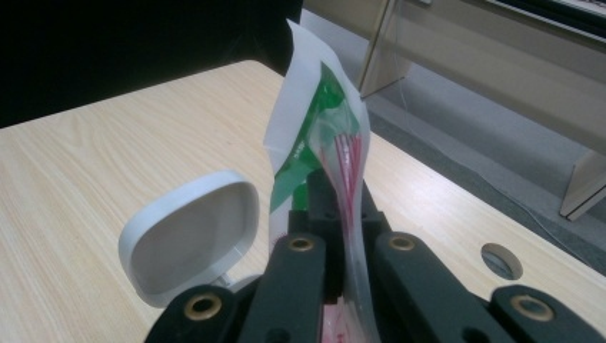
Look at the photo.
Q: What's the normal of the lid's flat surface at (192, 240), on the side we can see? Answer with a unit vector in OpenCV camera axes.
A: [0.72, 0.58, -0.39]
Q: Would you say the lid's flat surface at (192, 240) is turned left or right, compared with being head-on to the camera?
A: right
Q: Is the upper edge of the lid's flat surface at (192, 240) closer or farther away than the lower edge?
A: closer
